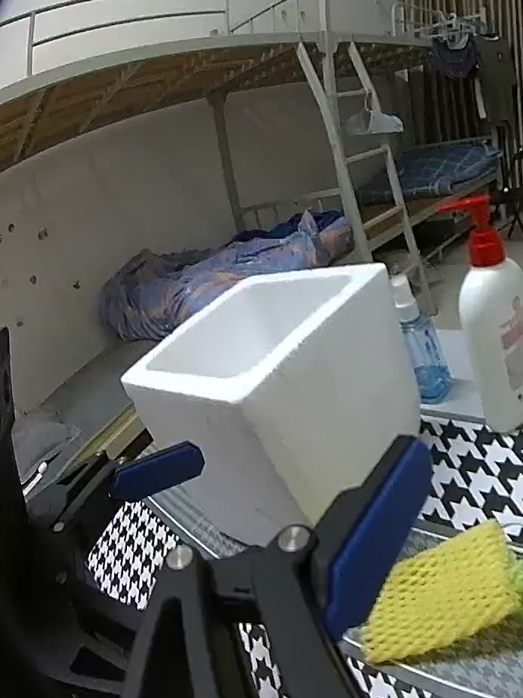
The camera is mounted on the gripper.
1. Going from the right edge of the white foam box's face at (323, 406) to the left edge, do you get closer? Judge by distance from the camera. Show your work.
Normal (right, down, forward): [0.68, 0.03, -0.74]
Result: Yes
